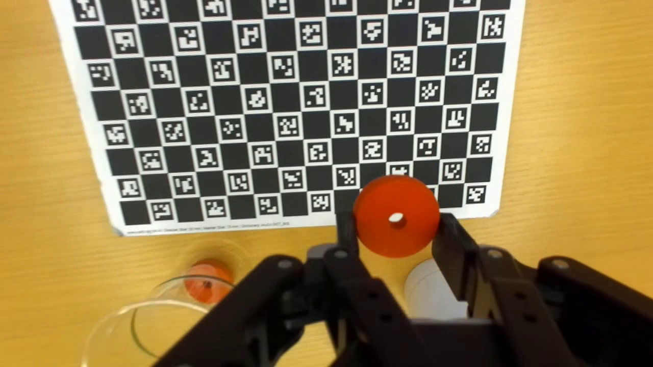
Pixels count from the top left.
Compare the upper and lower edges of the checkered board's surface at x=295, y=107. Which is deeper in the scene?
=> The lower edge
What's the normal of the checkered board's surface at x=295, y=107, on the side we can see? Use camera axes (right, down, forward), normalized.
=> (0.04, 0.34, -0.94)
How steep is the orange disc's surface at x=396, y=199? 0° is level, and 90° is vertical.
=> 9 deg
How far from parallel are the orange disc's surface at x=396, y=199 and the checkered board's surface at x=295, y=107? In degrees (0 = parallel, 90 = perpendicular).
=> 8 deg
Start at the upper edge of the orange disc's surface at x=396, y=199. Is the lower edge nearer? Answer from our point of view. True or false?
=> False
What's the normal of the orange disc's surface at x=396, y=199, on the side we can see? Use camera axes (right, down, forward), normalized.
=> (0.00, 0.22, -0.98)
